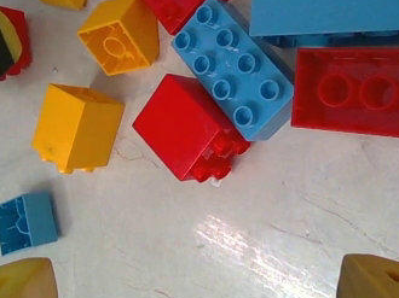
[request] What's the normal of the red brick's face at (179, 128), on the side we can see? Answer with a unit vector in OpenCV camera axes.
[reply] [-0.54, 0.03, -0.84]
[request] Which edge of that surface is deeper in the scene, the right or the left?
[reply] Left.
